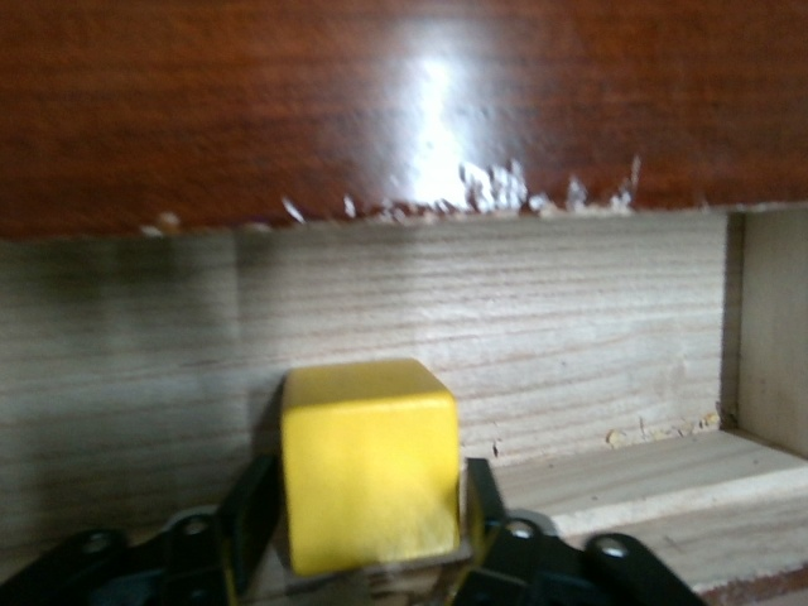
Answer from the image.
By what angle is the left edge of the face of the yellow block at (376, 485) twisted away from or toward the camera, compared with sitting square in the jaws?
toward the camera by 6°

